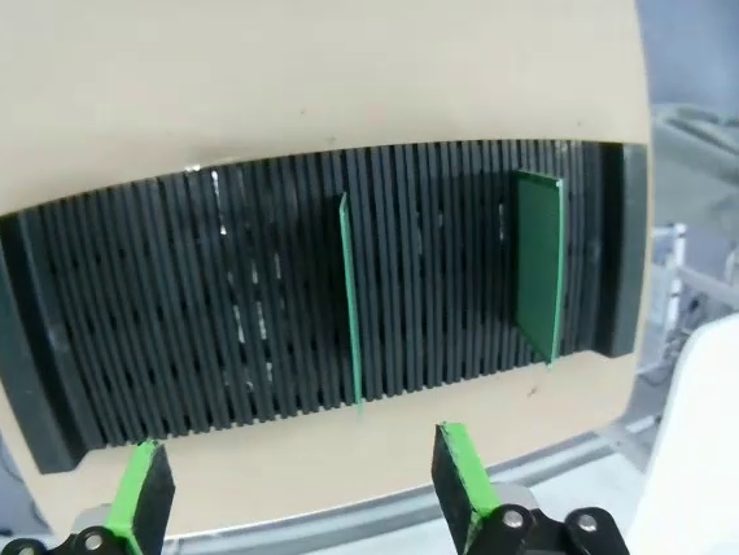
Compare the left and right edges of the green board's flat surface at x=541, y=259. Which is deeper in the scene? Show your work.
Normal (right, down, forward): x=-0.99, y=0.09, z=-0.04
Result: the left edge

